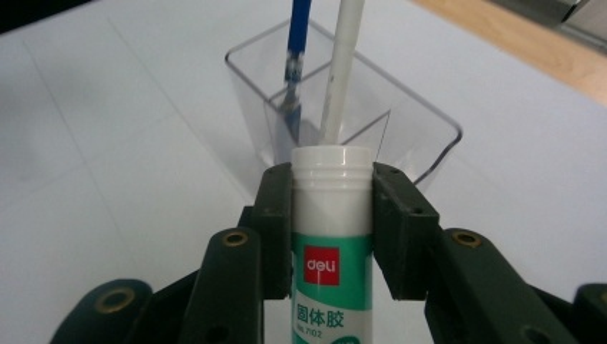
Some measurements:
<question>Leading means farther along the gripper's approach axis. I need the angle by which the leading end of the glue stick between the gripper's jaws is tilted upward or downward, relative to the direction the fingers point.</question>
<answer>63 degrees up.</answer>
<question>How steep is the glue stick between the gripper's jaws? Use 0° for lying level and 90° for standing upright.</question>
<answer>21 degrees.</answer>
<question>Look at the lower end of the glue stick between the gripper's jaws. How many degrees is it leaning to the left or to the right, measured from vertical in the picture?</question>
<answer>3 degrees right.</answer>
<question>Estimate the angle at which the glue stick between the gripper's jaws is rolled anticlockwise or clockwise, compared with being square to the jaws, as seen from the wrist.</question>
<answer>3 degrees anticlockwise.</answer>
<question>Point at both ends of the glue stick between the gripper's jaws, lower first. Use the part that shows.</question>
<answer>337,343 and 327,146</answer>
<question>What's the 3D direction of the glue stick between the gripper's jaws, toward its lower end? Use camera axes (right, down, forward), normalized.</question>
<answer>x=0.04, y=0.99, z=-0.16</answer>
